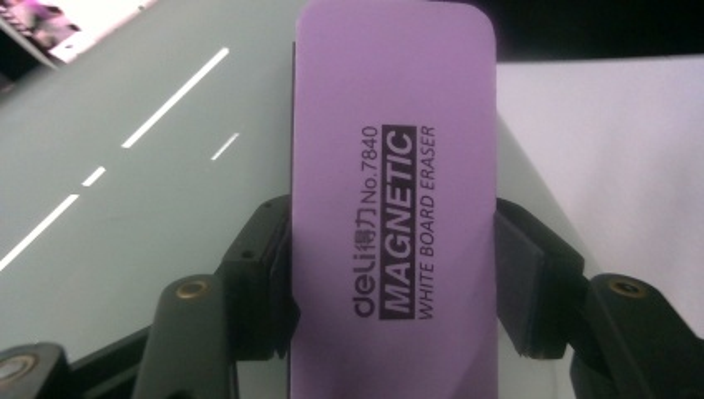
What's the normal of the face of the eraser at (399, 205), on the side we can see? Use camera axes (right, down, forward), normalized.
[0.05, 0.00, -1.00]

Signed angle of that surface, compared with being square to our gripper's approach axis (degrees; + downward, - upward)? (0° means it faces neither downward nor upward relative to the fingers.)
-17

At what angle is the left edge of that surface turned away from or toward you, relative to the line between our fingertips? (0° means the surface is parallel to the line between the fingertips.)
3 degrees toward me.

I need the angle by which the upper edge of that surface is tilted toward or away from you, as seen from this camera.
1 degree toward me.

